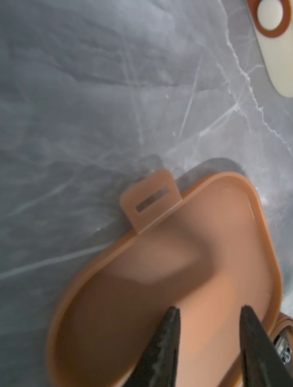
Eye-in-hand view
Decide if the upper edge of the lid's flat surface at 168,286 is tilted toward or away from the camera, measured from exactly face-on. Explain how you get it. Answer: Normal (right, down, forward): (0.43, 0.16, -0.89)
Result: Toward the camera.
